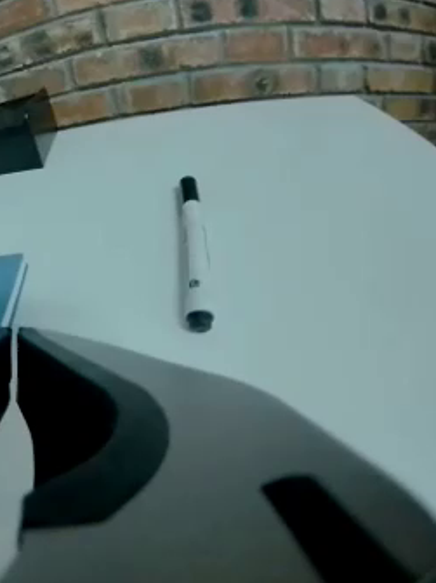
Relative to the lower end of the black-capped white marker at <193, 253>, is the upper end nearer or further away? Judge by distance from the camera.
Further away
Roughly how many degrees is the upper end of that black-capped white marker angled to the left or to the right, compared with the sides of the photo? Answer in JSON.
{"direction": "left", "degrees": 2}
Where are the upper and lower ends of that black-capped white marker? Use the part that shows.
<187, 176> and <193, 333>
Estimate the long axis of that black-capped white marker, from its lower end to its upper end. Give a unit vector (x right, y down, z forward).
(-0.06, -0.81, 0.59)
